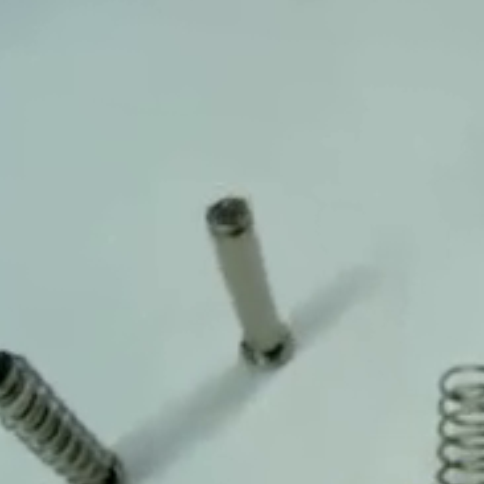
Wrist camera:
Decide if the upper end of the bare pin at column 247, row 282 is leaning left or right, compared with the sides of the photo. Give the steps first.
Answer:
Ends: upper column 223, row 197; lower column 274, row 365
Result: Left.
